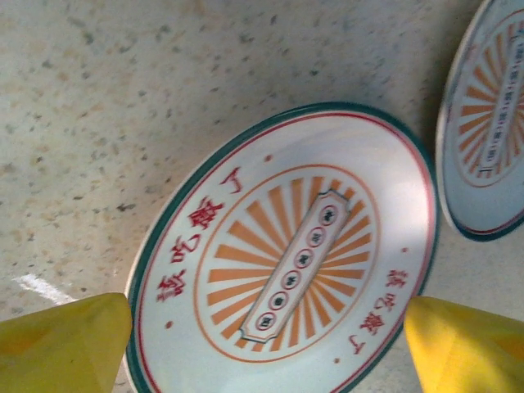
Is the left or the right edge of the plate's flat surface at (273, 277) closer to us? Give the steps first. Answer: Normal (right, down, forward): (0.45, 0.31, -0.84)
Result: the left edge
